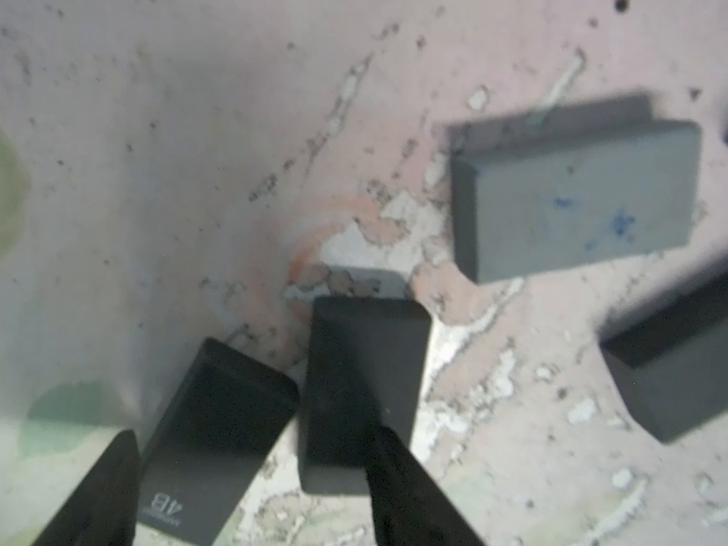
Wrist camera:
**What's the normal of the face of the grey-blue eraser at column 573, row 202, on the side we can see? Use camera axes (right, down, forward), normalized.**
[0.27, 0.41, -0.87]

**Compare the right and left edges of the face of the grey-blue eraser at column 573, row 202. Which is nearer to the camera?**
The left edge.

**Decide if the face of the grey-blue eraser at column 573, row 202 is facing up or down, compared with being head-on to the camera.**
Down.

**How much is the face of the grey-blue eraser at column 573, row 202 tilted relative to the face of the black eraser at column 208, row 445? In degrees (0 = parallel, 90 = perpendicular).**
1 degree.

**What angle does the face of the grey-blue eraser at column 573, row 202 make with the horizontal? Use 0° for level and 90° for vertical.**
1 degree.

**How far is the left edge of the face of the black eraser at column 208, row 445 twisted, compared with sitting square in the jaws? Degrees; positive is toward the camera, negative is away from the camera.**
1

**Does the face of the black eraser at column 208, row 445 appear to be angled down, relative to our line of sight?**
Yes.

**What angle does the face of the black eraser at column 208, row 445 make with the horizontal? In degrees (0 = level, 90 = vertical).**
1 degree.

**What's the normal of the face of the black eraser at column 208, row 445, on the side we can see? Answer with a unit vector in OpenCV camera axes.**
[0.26, 0.42, -0.87]

